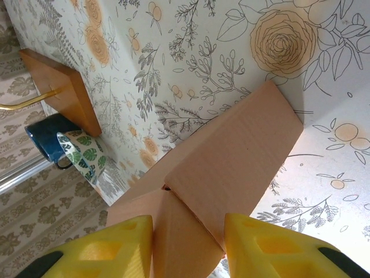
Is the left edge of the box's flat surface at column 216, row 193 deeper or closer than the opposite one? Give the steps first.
Normal (right, down, forward): (0.52, -0.22, -0.83)
Result: Closer.
